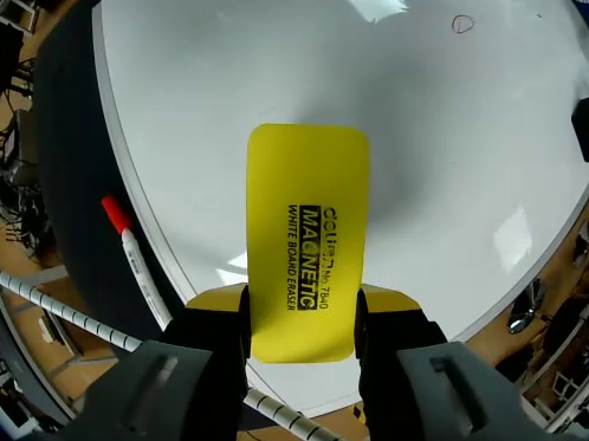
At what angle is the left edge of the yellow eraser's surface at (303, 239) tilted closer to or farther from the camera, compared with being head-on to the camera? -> 5 degrees closer
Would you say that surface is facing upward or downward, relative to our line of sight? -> Down
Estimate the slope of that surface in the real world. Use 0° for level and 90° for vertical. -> 6 degrees
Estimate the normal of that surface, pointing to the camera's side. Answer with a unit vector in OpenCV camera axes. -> (0.04, 0.12, -0.99)
